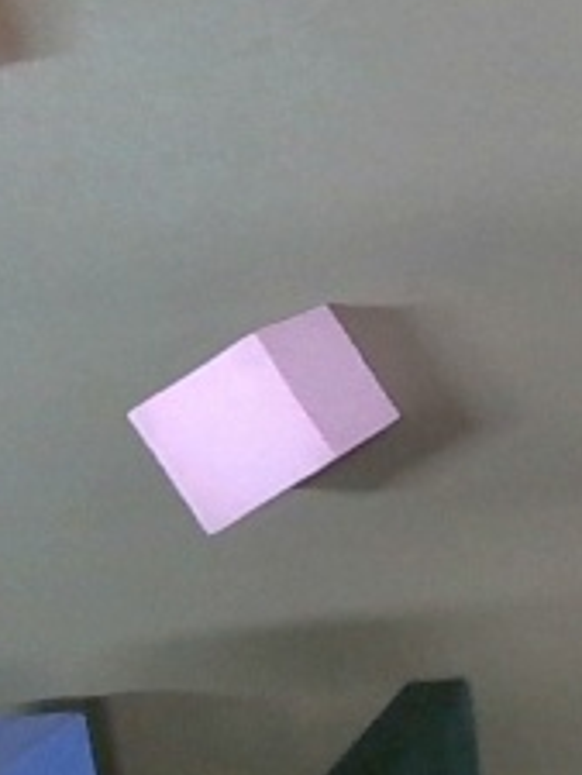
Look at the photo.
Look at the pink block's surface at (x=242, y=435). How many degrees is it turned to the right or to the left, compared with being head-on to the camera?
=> left by 30 deg
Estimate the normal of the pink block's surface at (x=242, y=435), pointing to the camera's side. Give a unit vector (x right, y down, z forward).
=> (-0.46, 0.23, -0.86)
